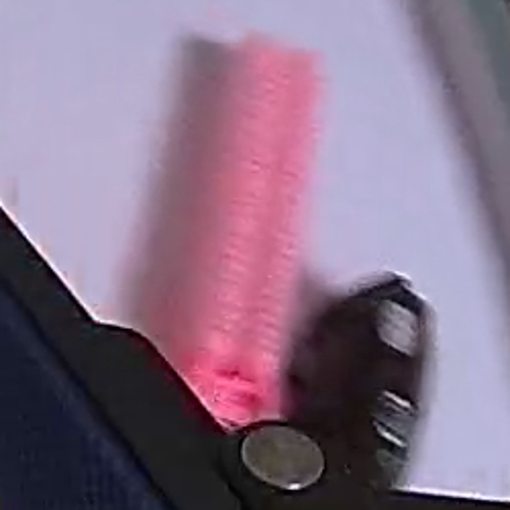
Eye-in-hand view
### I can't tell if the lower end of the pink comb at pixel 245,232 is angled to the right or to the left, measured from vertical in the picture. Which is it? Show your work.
Ends: lower 204,424; upper 273,38
Result: Left.

